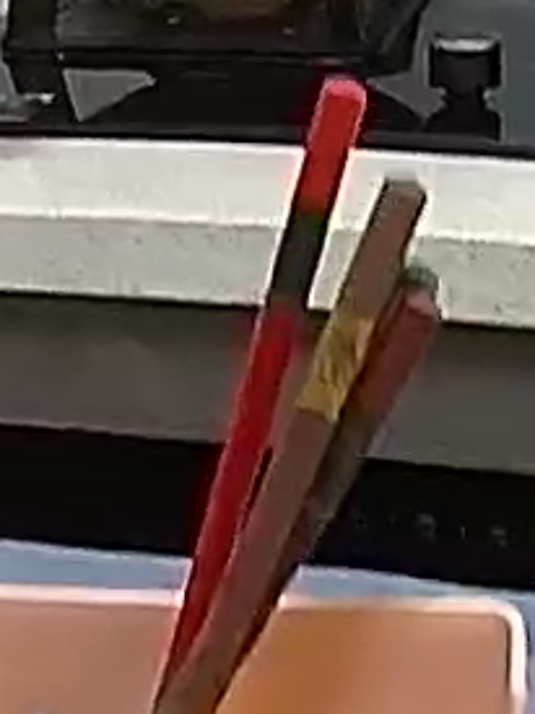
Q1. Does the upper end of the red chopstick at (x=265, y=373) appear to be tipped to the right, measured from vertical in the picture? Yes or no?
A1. yes

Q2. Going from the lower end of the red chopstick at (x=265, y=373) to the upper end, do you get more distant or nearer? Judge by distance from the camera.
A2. nearer

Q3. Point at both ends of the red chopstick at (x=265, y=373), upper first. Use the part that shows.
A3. (x=350, y=75) and (x=178, y=671)

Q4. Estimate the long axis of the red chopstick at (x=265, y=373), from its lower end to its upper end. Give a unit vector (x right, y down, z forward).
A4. (0.26, -0.91, -0.32)

